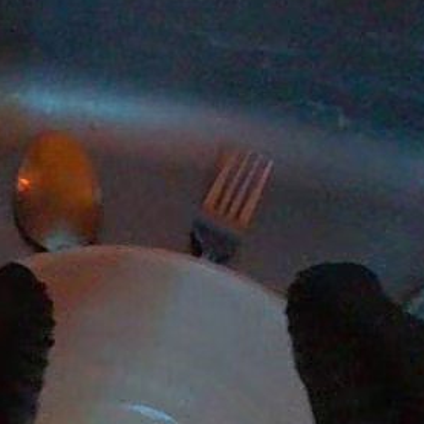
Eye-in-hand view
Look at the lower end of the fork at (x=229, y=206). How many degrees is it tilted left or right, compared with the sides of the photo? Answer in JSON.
{"direction": "left", "degrees": 23}
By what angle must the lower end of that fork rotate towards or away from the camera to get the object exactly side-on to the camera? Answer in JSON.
{"turn": "away", "degrees": 29}
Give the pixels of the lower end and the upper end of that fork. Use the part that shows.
(x=206, y=260) and (x=253, y=151)
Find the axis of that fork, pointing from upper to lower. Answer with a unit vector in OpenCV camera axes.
x=-0.35, y=0.81, z=-0.47
